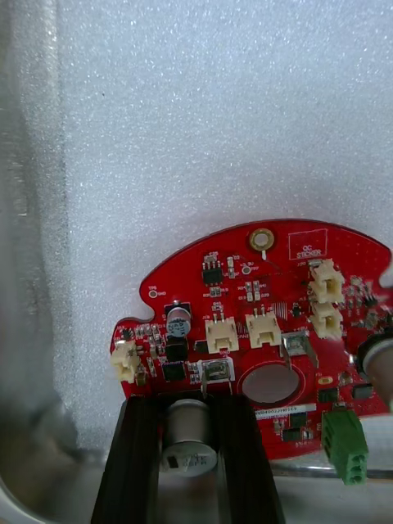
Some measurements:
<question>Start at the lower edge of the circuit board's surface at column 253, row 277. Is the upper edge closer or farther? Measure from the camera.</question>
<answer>Closer.</answer>
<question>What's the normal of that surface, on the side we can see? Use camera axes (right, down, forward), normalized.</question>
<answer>[0.02, 0.42, -0.91]</answer>
